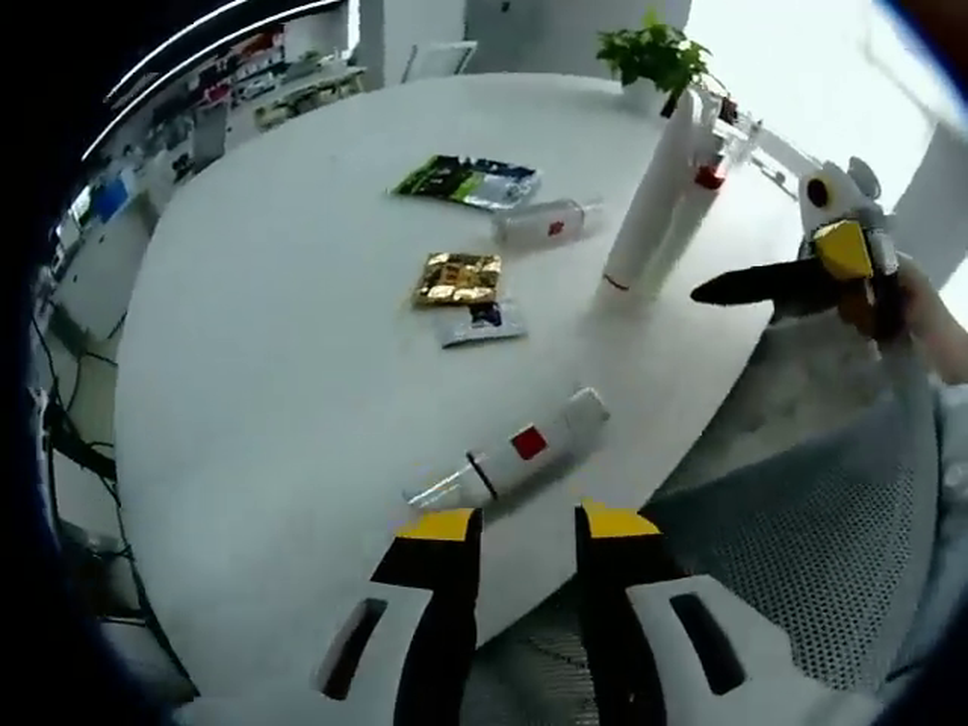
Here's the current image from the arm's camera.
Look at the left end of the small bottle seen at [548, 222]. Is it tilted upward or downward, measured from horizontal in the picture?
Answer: Downward
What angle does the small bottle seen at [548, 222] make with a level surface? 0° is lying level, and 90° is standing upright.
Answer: 0°
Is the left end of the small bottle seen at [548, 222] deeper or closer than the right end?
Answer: Closer
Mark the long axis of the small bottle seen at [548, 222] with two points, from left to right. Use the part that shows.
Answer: [493, 233] and [603, 215]
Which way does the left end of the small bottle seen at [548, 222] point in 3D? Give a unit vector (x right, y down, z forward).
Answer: (-0.92, 0.33, -0.21)
